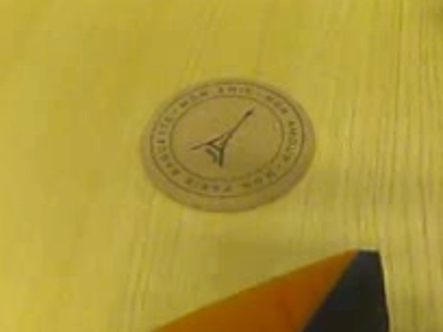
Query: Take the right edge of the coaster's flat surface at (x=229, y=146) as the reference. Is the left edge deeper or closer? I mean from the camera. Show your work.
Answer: Normal (right, down, forward): (-0.20, -0.53, -0.82)
Result: deeper
